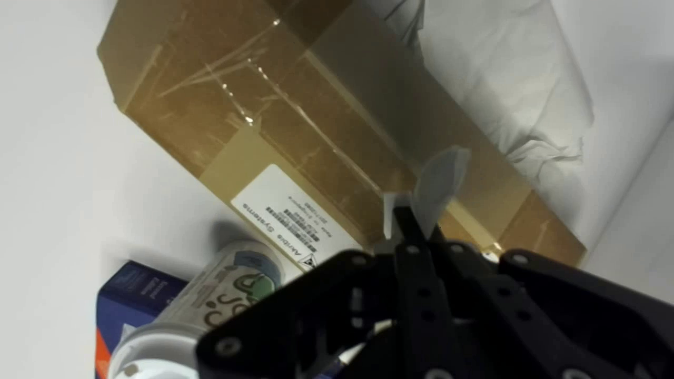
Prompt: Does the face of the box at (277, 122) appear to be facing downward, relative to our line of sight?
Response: yep

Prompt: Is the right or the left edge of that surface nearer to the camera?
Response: the right edge

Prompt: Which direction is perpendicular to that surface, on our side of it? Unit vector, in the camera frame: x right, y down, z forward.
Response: x=-0.26, y=0.55, z=-0.79

